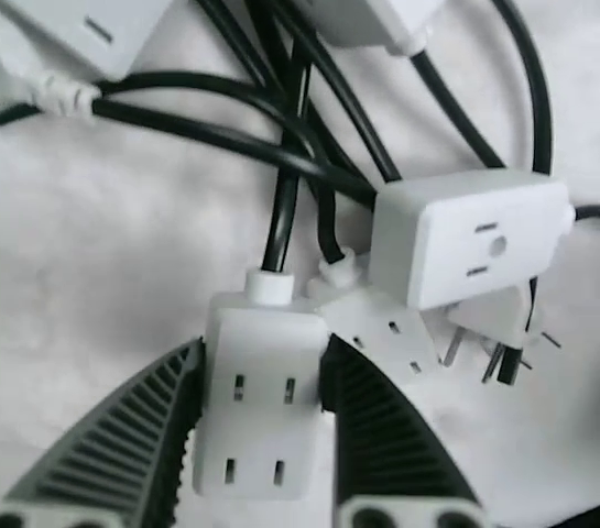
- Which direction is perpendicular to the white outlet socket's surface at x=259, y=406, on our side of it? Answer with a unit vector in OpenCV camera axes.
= [0.22, 0.20, -0.95]
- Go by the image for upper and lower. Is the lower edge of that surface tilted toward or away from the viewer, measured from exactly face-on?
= away
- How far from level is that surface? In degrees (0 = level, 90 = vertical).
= 27 degrees
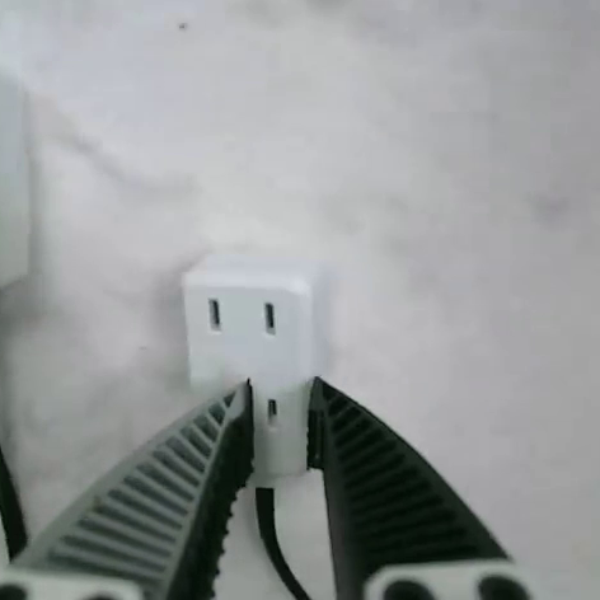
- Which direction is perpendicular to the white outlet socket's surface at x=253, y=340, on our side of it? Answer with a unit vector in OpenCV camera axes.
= [-0.09, 0.36, -0.93]
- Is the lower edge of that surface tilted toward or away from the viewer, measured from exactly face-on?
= away
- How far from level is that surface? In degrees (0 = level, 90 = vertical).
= 5 degrees
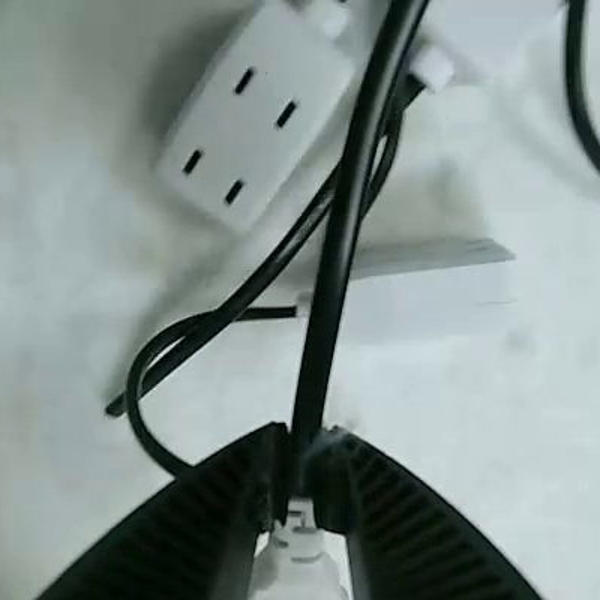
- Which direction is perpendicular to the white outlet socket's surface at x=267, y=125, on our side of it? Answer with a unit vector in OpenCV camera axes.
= [0.08, 0.40, -0.91]
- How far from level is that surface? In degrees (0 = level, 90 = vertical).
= 9 degrees
